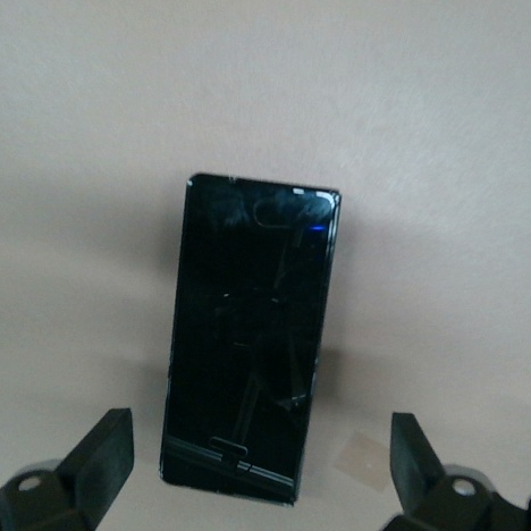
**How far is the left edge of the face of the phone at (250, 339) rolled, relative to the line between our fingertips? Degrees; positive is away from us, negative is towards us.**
7

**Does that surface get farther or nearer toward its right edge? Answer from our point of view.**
Nearer

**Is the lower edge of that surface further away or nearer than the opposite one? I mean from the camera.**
Further away

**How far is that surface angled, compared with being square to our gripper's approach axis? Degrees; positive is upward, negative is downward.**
0

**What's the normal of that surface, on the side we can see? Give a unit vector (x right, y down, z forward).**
(-0.17, 0.13, -0.98)

